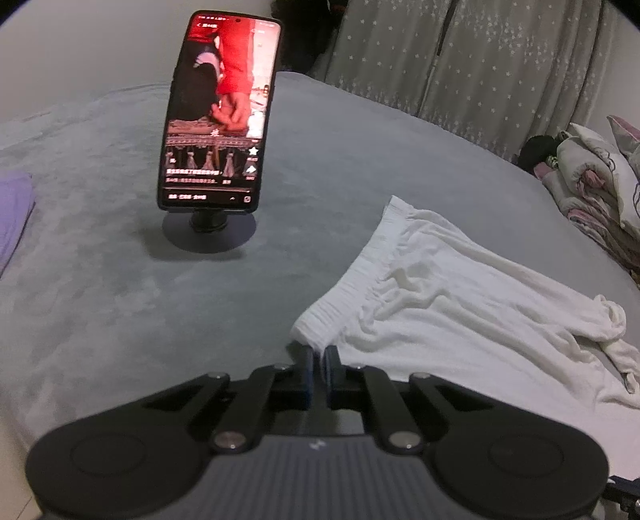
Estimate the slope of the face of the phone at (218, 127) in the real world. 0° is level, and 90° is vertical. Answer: 64 degrees
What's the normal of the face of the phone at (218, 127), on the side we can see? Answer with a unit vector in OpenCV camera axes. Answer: (0.32, 0.26, -0.91)
